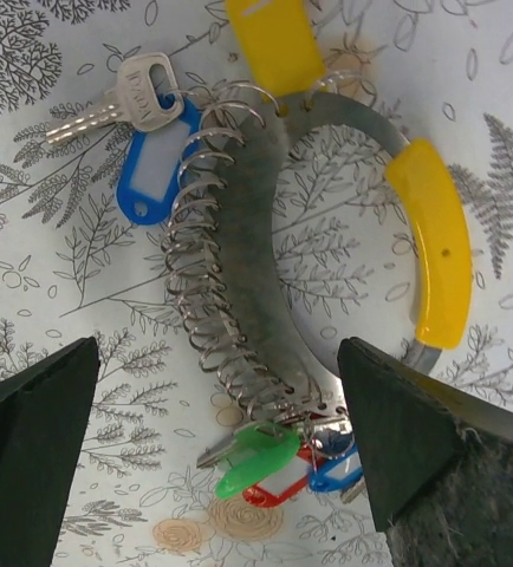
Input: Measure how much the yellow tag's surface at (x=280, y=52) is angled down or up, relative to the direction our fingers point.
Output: Up by 29°
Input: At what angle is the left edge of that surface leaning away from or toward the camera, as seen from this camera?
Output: Toward the camera by 7°
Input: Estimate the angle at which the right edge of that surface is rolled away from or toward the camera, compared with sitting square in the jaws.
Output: 0°
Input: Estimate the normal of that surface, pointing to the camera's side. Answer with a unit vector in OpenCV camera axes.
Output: (0.07, 0.36, -0.93)
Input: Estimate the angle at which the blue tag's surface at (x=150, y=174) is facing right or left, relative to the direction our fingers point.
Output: Left by 7°
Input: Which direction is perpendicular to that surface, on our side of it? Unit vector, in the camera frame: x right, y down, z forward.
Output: (-0.04, 0.32, -0.95)
